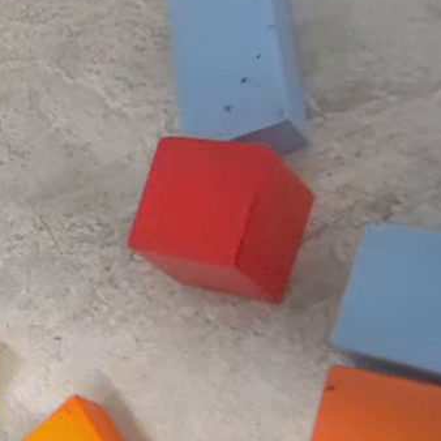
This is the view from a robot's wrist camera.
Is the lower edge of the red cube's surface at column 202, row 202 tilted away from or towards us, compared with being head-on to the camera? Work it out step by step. Normal (right, down, forward): x=-0.46, y=-0.29, z=-0.84
Result: Towards.
